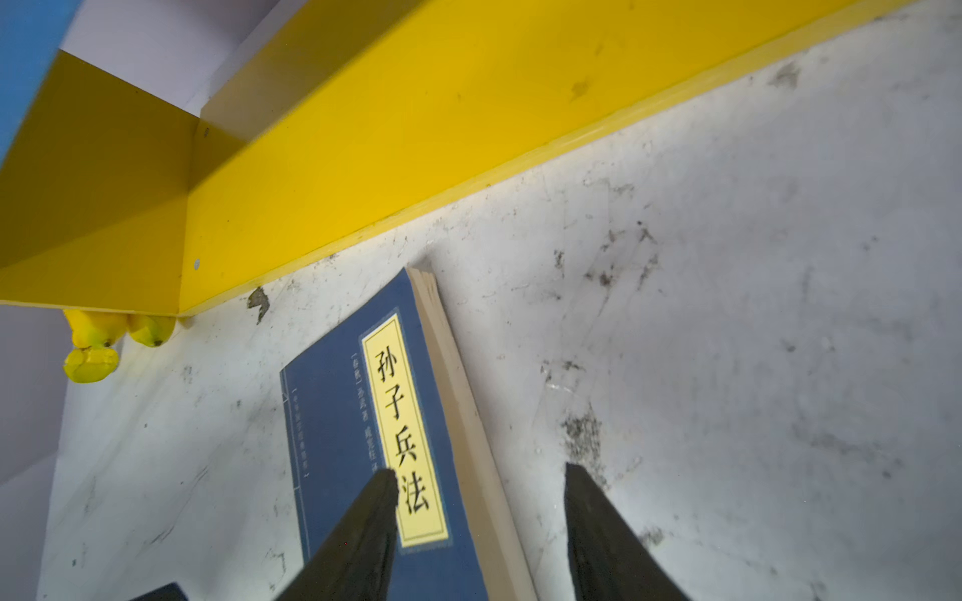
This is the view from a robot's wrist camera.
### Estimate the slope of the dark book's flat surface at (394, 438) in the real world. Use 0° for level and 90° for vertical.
5°

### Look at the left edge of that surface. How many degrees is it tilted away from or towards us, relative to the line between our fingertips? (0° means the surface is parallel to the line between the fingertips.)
Away by 35°

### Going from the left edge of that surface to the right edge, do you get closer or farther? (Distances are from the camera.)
Closer

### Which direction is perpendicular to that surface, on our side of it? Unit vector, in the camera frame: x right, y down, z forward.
(-0.56, -0.13, -0.82)

